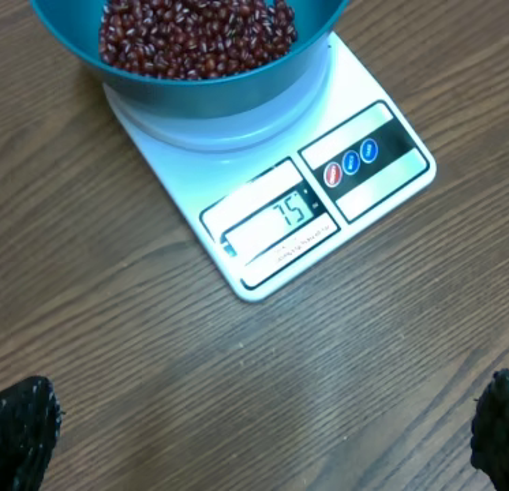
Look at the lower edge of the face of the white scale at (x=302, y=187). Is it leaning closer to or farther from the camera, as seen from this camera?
closer to the camera
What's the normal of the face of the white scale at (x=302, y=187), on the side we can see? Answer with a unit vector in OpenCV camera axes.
(0.04, -0.17, -0.99)
